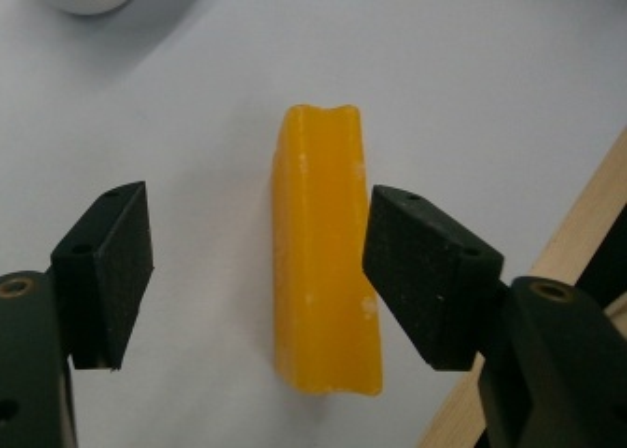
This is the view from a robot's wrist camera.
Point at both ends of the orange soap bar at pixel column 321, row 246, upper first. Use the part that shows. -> column 314, row 104 and column 328, row 393
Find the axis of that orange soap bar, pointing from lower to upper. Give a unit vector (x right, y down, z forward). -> (-0.04, -0.98, 0.18)
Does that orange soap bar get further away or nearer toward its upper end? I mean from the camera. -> further away
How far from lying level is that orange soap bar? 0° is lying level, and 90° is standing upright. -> 5 degrees
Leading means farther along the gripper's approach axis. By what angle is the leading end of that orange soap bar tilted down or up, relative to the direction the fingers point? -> up by 62 degrees
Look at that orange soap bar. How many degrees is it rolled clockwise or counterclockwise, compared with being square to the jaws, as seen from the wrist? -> 0 degrees
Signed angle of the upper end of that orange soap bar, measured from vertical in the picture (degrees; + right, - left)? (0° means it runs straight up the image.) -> -3
